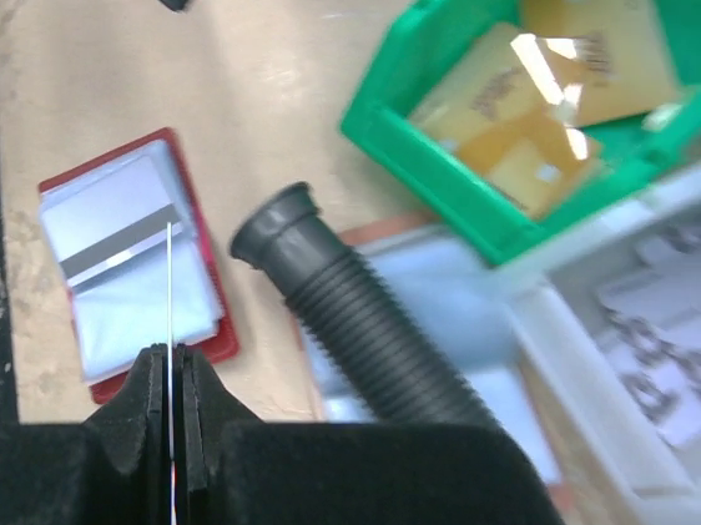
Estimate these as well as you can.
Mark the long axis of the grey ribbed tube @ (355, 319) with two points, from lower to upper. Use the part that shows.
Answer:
(468, 448) and (258, 209)
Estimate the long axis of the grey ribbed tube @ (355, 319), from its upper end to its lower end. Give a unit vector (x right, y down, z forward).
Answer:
(0.65, 0.74, -0.16)
